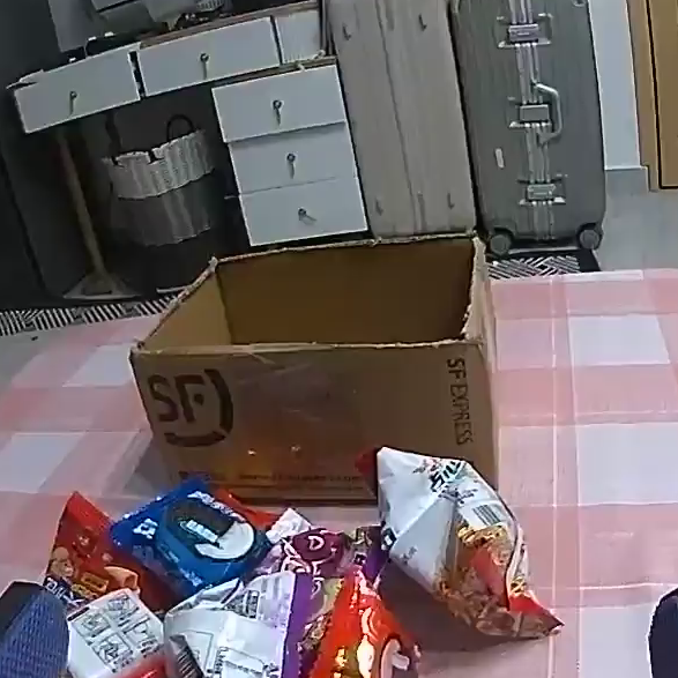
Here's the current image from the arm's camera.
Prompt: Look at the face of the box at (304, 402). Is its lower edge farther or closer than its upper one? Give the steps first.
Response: Normal (right, down, forward): x=-0.21, y=0.50, z=-0.84
Result: farther

